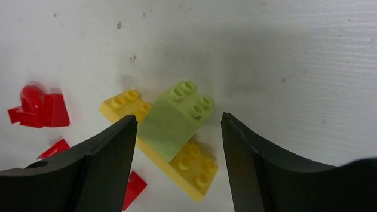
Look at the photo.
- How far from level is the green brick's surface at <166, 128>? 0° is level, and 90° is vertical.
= 7 deg
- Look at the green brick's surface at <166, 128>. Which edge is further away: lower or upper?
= the lower edge
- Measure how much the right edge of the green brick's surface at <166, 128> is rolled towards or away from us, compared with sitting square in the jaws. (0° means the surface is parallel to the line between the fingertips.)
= towards us by 18 deg
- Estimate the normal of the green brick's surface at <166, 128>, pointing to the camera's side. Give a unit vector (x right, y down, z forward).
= (-0.30, 0.30, -0.90)
